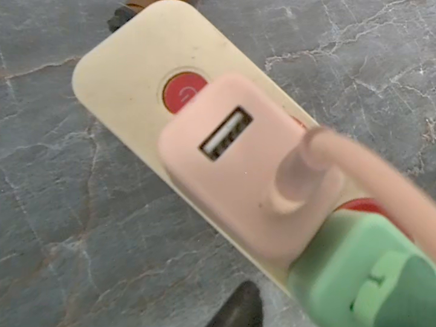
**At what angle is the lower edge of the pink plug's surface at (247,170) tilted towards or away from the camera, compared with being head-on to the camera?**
Towards by 7 deg

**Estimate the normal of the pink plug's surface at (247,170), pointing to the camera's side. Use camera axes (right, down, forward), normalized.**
(-0.06, -0.14, -0.99)

